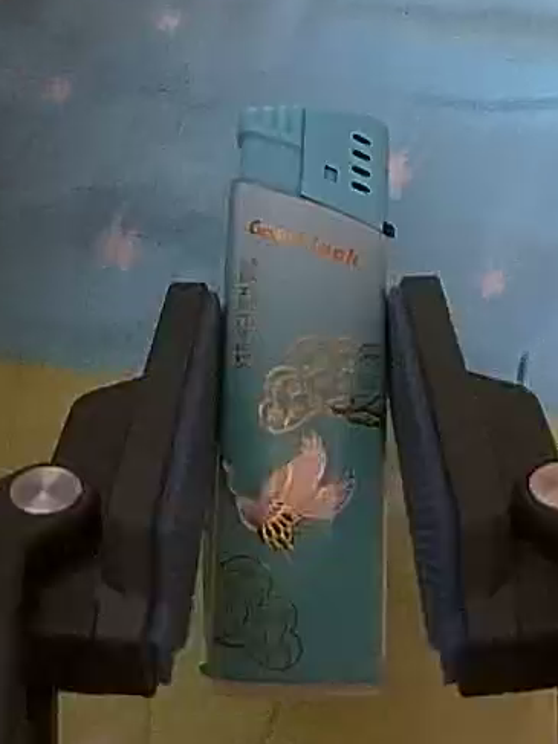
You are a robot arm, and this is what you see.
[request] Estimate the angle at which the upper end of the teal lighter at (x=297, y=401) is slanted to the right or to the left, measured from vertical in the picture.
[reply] 3 deg to the right
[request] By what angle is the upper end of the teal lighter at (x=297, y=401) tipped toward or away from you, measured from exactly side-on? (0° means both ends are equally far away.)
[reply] 11 deg away from me
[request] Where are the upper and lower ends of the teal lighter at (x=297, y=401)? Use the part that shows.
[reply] (x=314, y=110) and (x=281, y=688)
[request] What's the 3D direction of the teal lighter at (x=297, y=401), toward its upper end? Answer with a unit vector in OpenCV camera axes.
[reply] [0.06, -0.98, 0.20]
